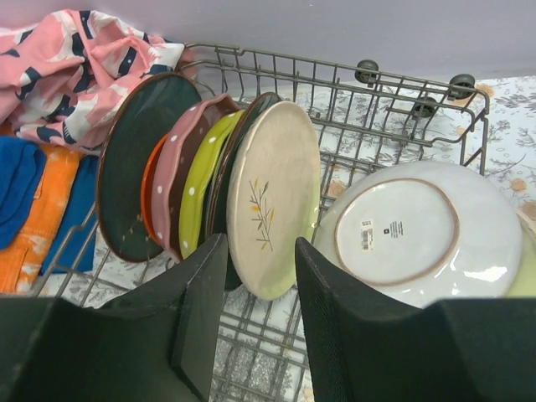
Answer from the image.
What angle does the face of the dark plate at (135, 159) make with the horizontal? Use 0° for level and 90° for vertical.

89 deg.

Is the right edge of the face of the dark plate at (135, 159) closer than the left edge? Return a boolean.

False

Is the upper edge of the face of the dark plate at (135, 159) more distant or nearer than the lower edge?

Nearer.

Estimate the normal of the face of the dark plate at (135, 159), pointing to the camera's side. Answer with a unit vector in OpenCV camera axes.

x=0.94, y=0.29, z=-0.19

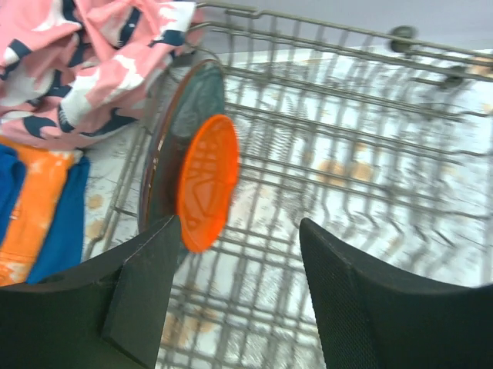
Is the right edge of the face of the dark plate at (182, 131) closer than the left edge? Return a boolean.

False

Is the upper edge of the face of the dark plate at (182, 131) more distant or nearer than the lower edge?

Nearer.

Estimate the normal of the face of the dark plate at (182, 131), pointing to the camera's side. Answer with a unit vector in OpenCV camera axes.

x=0.96, y=0.28, z=-0.07

